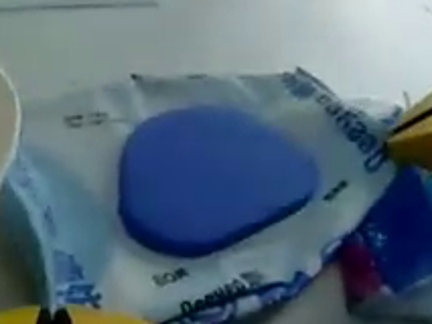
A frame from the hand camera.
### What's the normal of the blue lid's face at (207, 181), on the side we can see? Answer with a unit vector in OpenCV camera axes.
[0.42, -0.56, -0.71]

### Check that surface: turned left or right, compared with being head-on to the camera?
right

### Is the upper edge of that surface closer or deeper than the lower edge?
deeper

